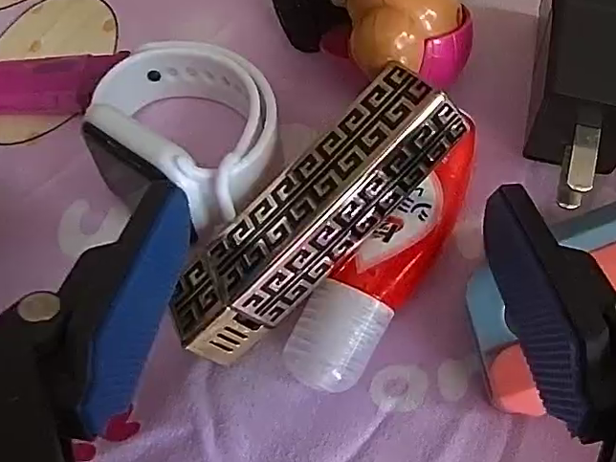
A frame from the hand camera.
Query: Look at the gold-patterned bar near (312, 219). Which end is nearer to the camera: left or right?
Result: Right.
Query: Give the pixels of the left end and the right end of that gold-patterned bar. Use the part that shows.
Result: (178, 341) and (441, 90)
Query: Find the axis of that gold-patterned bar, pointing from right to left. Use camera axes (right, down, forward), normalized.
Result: x=-0.71, y=0.69, z=0.15
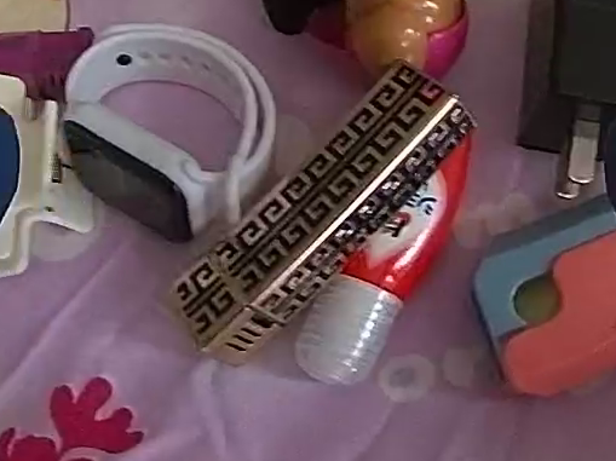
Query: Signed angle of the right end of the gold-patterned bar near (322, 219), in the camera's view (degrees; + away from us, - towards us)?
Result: -3
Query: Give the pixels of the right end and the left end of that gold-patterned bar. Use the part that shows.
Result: (446, 88) and (192, 341)
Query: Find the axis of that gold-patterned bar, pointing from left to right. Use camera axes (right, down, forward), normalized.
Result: x=0.70, y=-0.71, z=-0.08
